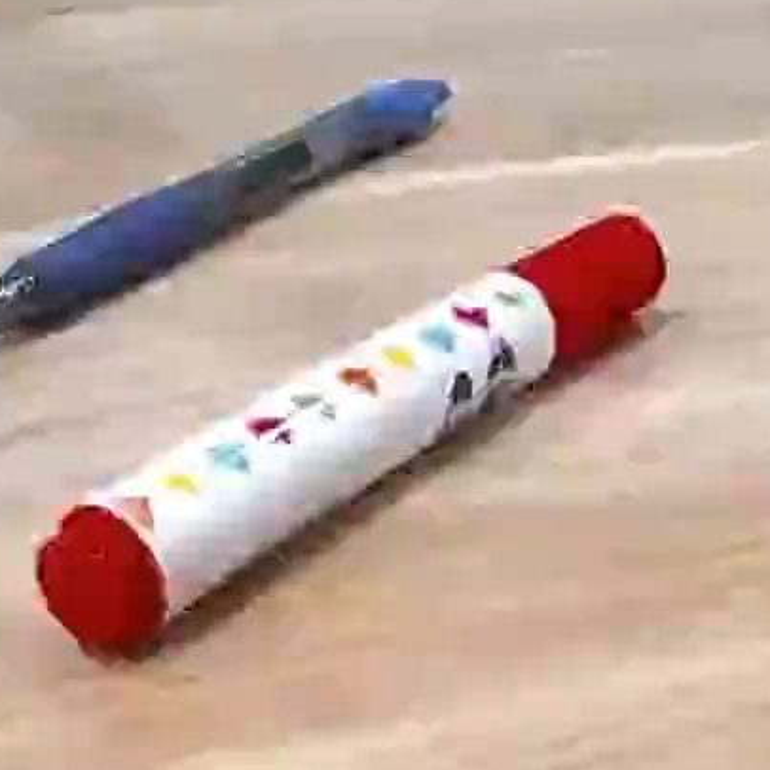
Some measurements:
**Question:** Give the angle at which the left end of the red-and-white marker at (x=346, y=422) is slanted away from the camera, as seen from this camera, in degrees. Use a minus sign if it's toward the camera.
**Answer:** -47

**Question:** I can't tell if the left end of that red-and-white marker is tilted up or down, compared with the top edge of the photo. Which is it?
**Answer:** down

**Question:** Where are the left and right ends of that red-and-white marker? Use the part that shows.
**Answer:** (x=47, y=606) and (x=657, y=242)

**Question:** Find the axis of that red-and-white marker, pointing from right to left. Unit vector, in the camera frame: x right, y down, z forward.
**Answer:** (-0.59, 0.33, -0.73)

